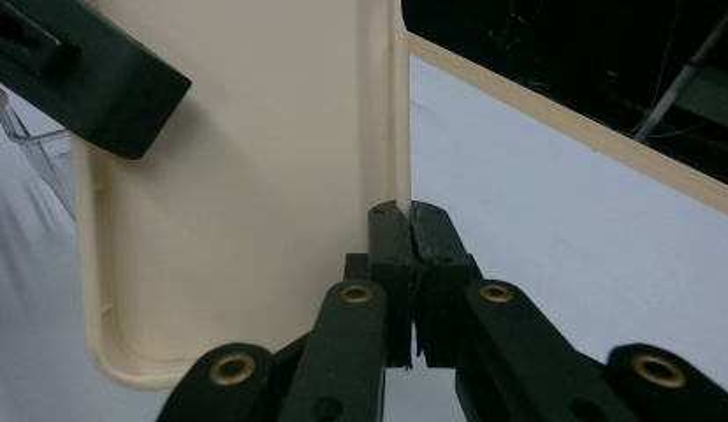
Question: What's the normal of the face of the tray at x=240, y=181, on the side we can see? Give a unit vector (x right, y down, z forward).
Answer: (0.16, 0.11, -0.98)

